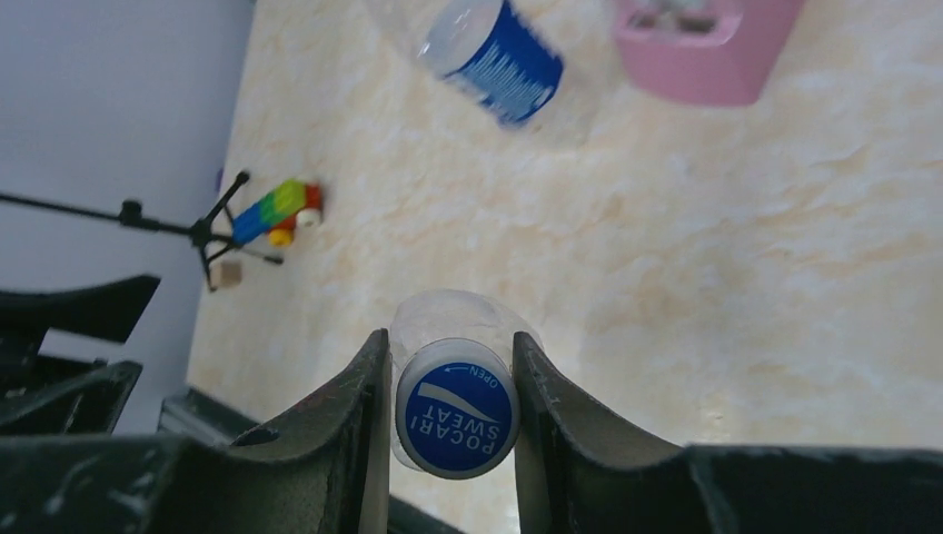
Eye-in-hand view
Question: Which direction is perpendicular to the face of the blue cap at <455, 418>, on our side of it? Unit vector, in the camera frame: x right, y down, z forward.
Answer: (0.07, 0.02, -1.00)

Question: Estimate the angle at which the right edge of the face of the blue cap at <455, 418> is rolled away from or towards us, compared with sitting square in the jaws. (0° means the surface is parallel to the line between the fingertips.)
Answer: 3 degrees away.

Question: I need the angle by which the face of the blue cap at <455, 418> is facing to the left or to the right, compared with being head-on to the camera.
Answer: 2 degrees right.

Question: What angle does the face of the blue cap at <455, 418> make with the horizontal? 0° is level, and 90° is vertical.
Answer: 43 degrees.

